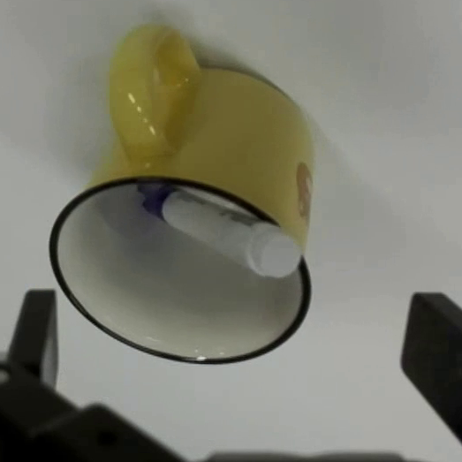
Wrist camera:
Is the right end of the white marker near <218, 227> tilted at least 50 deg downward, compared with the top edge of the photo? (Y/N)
N
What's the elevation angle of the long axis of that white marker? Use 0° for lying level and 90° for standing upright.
45 deg.
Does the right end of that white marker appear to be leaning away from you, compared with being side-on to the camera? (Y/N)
N
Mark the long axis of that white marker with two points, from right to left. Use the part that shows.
<298, 265> and <141, 190>
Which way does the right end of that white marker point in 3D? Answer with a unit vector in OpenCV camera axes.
x=0.39, y=0.19, z=-0.90
